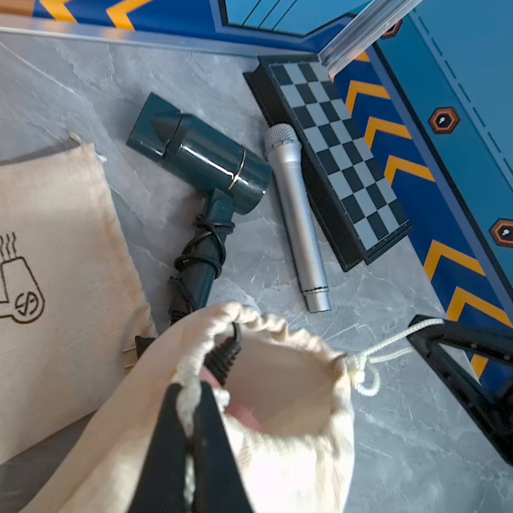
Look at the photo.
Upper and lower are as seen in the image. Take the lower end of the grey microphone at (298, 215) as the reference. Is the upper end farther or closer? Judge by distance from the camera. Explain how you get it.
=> Ends: upper (276, 124); lower (320, 311)
Axis, lower to upper (right, down, forward): (-0.19, -0.97, 0.13)
Result: Farther.
